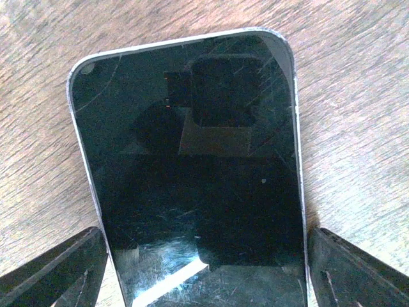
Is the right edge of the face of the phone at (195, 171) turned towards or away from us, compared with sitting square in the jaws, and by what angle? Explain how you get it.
Normal (right, down, forward): x=-0.04, y=0.22, z=-0.97
Line between the fingertips: x=1.00, y=0.00, z=-0.01
Result: Towards by 2 degrees.

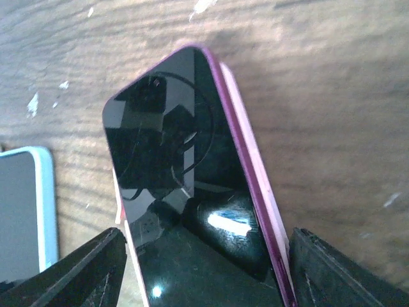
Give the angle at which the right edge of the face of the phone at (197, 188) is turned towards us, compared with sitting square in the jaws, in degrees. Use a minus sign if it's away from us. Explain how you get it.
Normal (right, down, forward): x=-0.51, y=0.02, z=-0.86
Line between the fingertips: x=1.00, y=0.00, z=-0.01
Result: 30

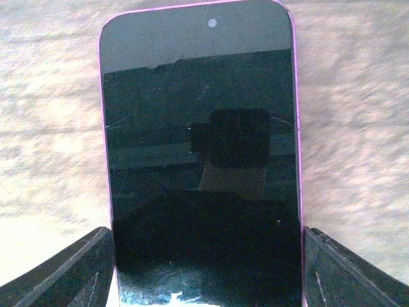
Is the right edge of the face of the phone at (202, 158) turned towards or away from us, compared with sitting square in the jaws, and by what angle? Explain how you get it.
Normal (right, down, forward): x=-0.07, y=0.03, z=-1.00
Line between the fingertips: x=1.00, y=0.00, z=-0.01
Result: Towards by 4 degrees.

